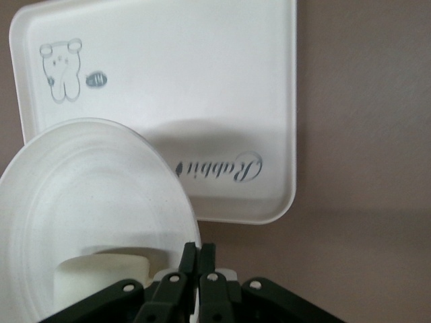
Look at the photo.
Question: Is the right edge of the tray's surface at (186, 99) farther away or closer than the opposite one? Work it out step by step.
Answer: Normal (right, down, forward): [-0.30, 0.14, -0.95]
Result: Closer

